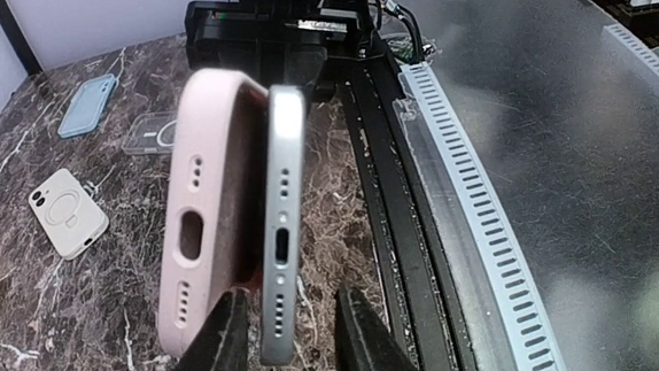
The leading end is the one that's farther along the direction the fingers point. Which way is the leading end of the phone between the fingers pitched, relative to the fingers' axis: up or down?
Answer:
up
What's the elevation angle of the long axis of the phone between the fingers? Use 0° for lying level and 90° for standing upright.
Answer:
41 deg
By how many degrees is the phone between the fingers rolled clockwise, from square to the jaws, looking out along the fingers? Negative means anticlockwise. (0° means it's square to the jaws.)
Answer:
4
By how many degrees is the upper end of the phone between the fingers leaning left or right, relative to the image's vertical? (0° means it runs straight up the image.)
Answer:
2 deg right
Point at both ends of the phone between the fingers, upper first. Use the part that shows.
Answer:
(286, 86) and (275, 364)
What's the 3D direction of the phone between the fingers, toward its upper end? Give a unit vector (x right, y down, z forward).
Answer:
x=0.03, y=-1.00, z=-0.06
